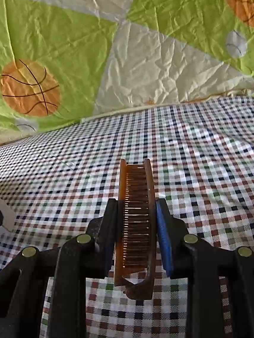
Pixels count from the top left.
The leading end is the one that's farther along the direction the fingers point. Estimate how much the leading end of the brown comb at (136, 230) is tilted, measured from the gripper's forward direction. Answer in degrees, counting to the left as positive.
-4
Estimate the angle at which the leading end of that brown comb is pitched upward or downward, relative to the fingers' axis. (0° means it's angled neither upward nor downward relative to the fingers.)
36 deg up
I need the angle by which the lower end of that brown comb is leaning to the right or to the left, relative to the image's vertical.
3 deg left
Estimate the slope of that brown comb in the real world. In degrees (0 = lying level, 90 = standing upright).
14 deg
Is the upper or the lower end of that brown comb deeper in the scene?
upper
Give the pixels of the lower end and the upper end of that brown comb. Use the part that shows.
(131, 299) and (139, 159)
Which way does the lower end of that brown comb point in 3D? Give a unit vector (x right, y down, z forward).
(-0.08, 0.82, -0.57)
